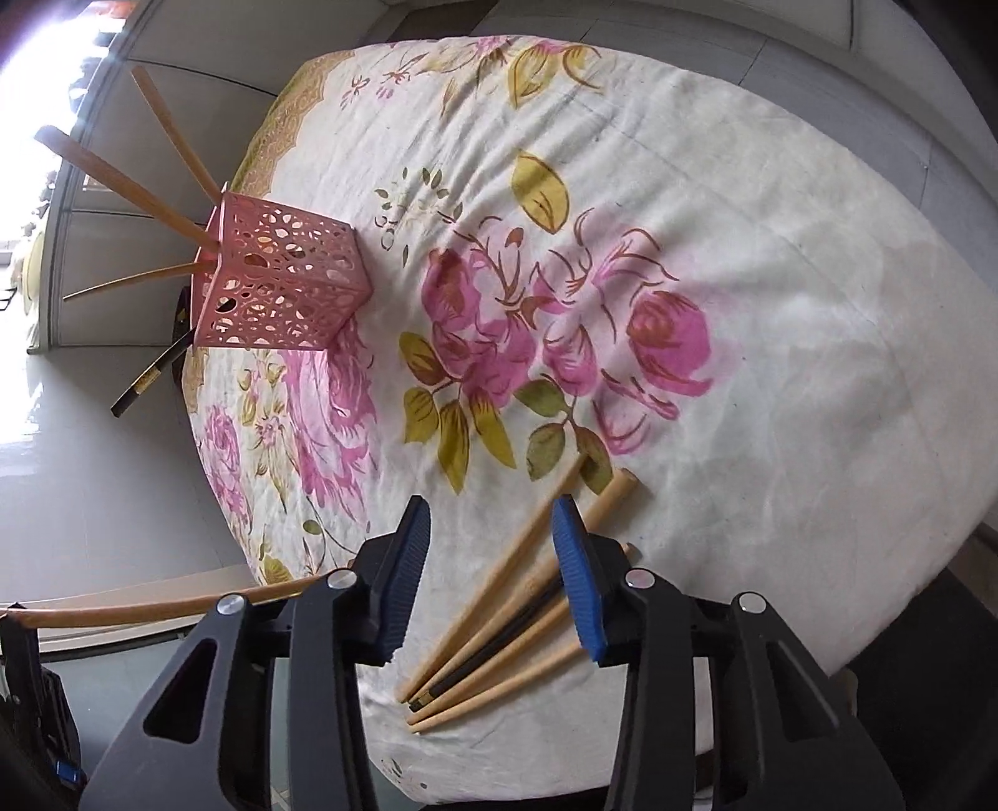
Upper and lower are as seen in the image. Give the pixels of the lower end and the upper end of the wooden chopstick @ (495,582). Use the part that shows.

(399,701) and (583,454)

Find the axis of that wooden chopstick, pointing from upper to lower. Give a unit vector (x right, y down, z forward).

x=-0.45, y=0.85, z=0.29

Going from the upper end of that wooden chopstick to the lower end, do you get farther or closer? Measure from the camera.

Farther

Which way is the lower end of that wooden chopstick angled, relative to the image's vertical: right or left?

Left

